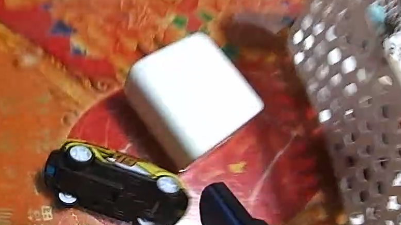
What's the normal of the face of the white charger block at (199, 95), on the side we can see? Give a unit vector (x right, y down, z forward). [0.31, -0.44, -0.84]
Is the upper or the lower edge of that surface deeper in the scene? the upper edge
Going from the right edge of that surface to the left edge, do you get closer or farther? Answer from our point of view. closer
